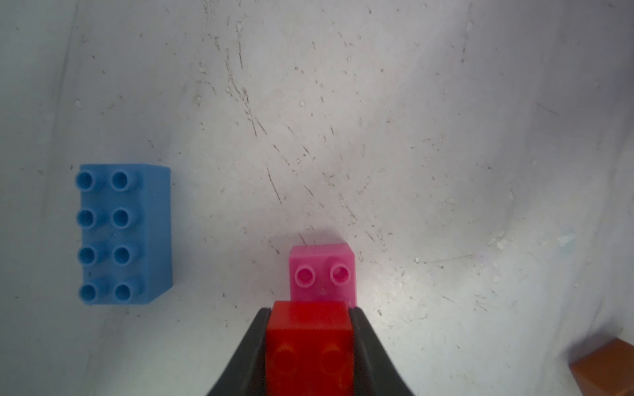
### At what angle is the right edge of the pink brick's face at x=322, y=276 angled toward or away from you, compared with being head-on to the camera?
4° away

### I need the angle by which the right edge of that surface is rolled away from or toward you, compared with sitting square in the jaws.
2° away

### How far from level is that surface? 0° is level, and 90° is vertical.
4°

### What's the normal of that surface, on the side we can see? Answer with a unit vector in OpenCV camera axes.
(0.05, -0.01, -1.00)

